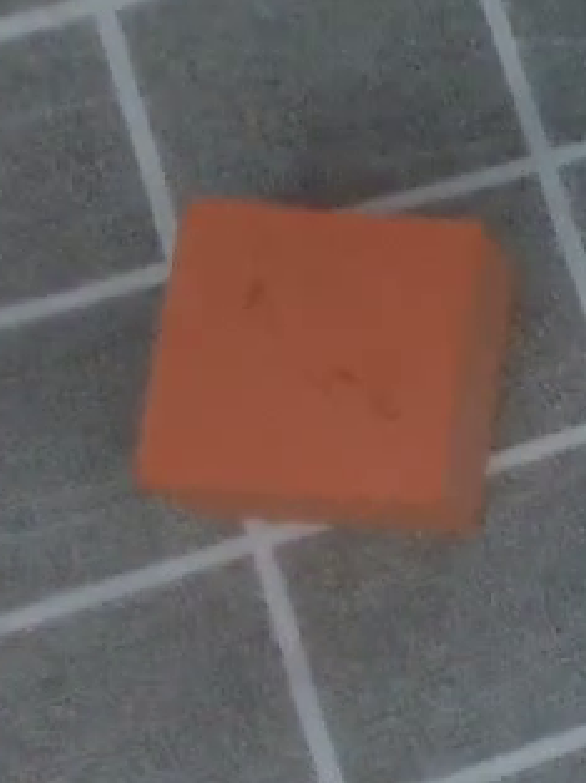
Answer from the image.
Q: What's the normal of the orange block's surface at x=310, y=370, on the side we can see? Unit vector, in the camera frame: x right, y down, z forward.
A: (-0.18, -0.17, -0.97)
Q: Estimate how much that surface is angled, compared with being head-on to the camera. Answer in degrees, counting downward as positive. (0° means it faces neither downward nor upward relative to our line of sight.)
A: -11
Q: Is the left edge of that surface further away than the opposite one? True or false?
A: True.
